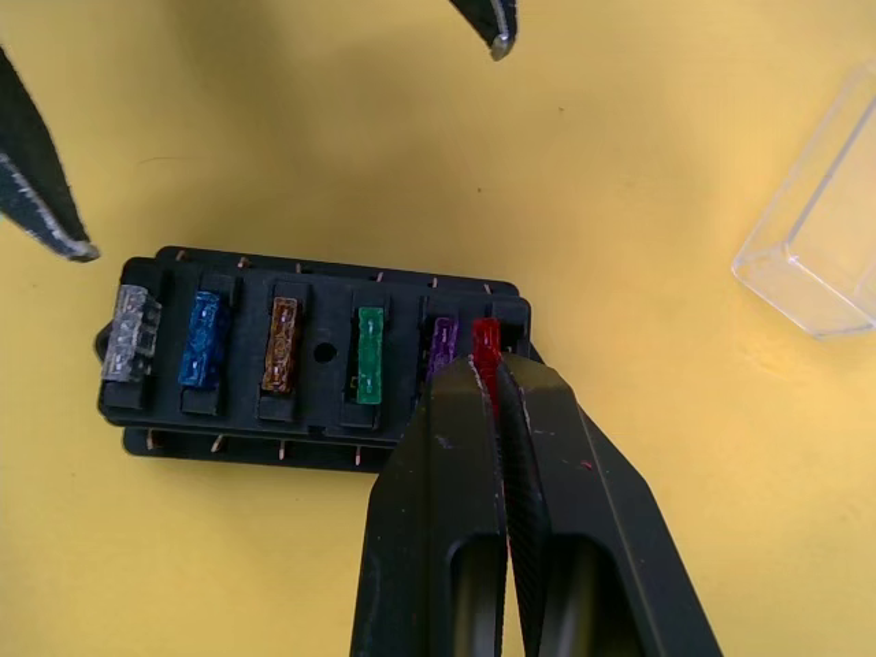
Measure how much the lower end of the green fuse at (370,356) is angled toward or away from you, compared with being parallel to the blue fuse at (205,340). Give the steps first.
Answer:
Ends: lower (369,404); upper (371,308)
Axis, upper to lower (right, down, forward): (0.00, 0.99, -0.16)
Other ends: lower (197,388); upper (213,292)
Other axis, upper to lower: (-0.07, 0.97, -0.22)
Result: 3° away from me.
